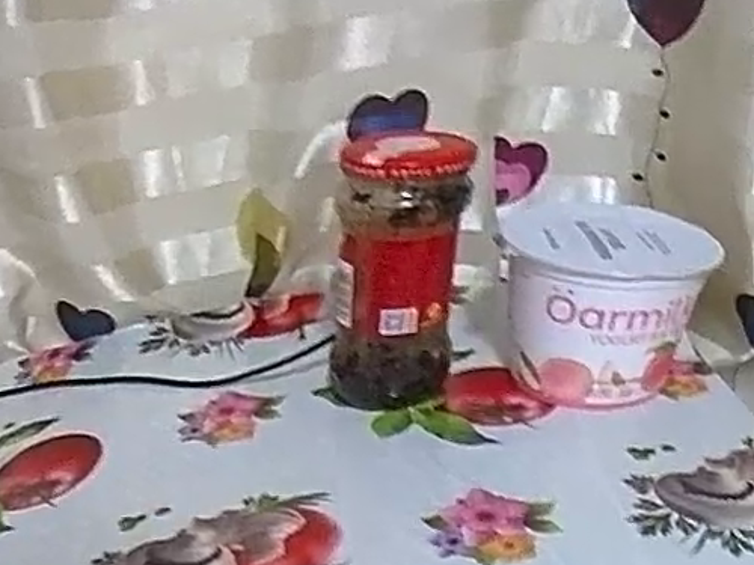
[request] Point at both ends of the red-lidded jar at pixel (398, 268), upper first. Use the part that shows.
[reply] (419, 131) and (384, 406)
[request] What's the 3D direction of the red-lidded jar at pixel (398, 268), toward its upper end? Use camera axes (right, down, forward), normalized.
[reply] x=0.04, y=-0.93, z=-0.38
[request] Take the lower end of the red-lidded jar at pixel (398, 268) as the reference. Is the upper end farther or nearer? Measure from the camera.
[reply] Nearer
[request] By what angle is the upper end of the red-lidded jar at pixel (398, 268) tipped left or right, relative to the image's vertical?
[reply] 7° right
